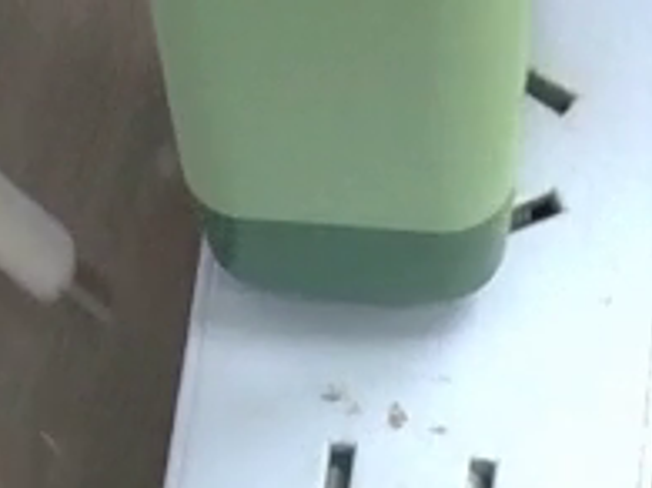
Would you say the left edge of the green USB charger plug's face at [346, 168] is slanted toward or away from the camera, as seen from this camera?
Away from the camera
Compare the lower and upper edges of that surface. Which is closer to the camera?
The upper edge
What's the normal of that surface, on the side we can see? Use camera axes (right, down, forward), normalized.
(-0.13, 0.77, -0.62)
